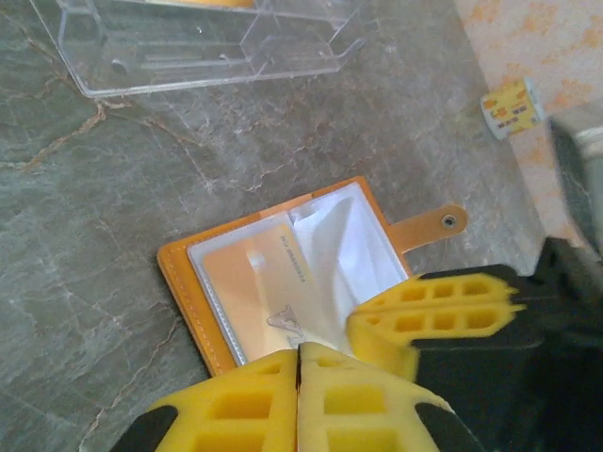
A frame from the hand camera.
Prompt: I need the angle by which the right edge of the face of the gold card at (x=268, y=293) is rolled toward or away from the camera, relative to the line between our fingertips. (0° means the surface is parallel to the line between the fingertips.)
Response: 43 degrees away from the camera.

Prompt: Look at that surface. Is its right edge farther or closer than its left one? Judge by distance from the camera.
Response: Farther.

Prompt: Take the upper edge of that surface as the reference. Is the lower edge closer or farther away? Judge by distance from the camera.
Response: Closer.

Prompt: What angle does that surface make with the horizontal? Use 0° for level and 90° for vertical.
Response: 1 degree.

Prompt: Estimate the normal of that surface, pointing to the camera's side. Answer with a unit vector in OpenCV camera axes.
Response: (0.67, -0.29, -0.68)

